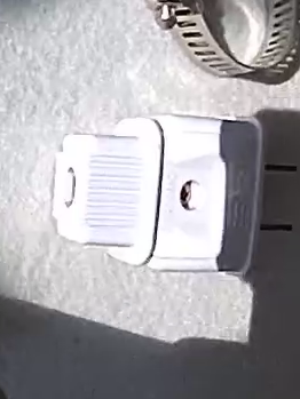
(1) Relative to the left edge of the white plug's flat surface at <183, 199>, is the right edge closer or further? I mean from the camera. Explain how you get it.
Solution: Normal (right, down, forward): x=0.47, y=0.09, z=-0.88
Result: further
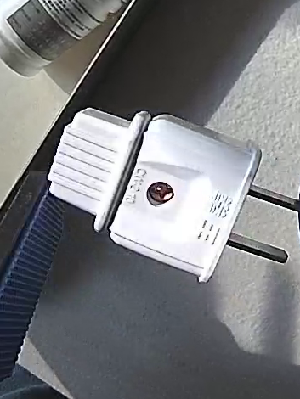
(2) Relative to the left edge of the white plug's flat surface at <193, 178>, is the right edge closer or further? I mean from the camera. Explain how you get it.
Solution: Normal (right, down, forward): x=-0.25, y=0.23, z=-0.94
Result: closer
